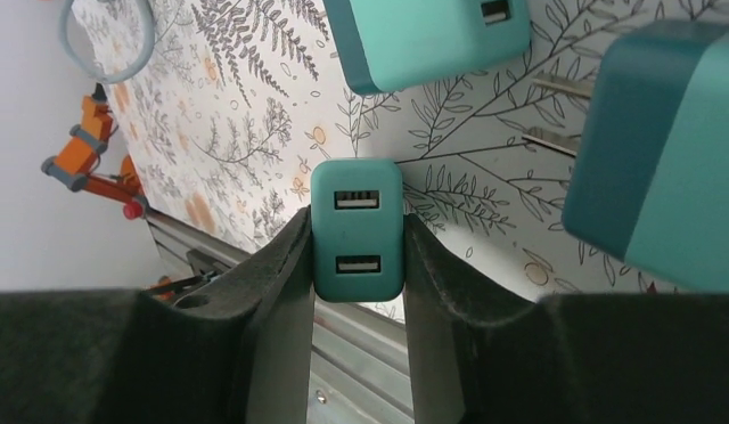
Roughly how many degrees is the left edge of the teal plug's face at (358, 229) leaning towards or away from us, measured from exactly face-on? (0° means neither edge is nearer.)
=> 0 degrees
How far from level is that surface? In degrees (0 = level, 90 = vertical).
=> 56 degrees
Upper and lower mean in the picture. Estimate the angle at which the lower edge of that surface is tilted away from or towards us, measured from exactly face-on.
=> away from us by 9 degrees
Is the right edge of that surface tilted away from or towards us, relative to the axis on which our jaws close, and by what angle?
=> away from us by 1 degree
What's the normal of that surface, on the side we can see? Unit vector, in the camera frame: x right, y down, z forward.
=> [0.01, 0.11, -0.99]
